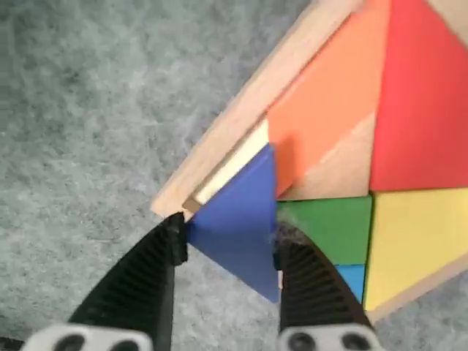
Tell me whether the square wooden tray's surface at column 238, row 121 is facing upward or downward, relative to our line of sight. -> downward
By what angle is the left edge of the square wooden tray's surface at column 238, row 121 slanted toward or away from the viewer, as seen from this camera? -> 6° away from the viewer
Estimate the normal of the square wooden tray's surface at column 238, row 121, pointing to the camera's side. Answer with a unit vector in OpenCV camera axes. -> (-0.11, 0.47, -0.88)
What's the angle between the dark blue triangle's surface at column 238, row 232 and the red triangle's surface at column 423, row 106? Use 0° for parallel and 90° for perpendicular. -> 5°
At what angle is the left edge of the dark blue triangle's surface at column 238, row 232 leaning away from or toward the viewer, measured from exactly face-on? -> 12° away from the viewer
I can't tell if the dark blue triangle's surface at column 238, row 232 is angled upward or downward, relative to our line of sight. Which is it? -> downward
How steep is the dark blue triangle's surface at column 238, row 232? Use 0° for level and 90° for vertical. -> 5°
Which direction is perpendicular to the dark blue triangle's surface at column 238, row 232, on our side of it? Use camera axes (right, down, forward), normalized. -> (-0.17, 0.49, -0.85)
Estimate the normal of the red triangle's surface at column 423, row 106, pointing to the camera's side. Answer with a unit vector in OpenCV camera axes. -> (-0.09, 0.51, -0.85)
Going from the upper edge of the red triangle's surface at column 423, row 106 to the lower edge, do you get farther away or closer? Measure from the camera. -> farther away
